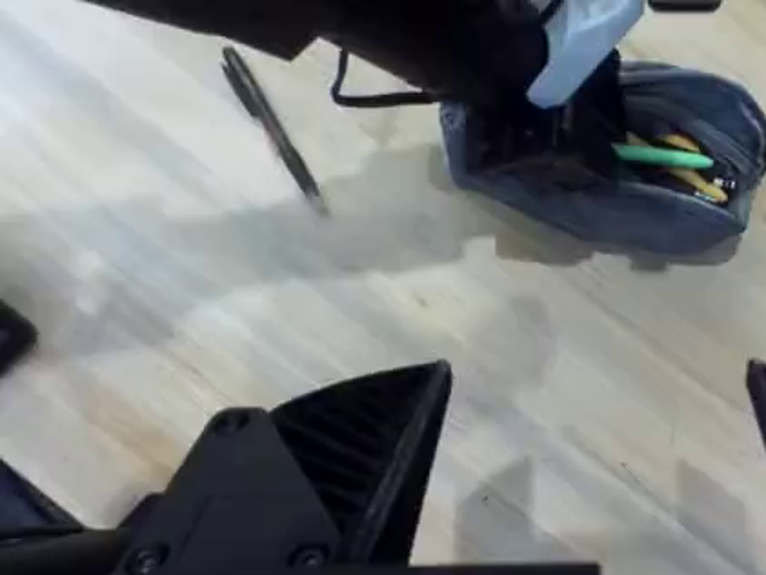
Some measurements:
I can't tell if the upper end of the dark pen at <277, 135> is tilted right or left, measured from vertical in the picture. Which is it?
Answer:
Left.
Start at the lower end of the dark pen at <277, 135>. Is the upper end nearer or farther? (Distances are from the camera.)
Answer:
Farther.
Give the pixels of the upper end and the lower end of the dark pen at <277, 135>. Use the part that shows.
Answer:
<222, 49> and <326, 213>
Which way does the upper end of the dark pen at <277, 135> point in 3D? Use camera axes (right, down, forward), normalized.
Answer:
x=-0.50, y=-0.82, z=0.30
